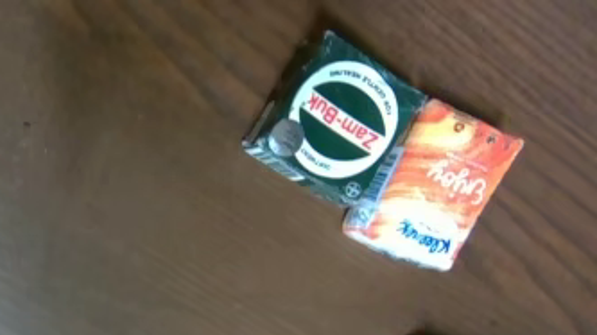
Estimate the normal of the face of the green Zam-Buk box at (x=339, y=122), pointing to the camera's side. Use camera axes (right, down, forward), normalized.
x=0.44, y=0.01, z=-0.90

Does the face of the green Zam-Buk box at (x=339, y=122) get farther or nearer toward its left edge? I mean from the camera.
nearer

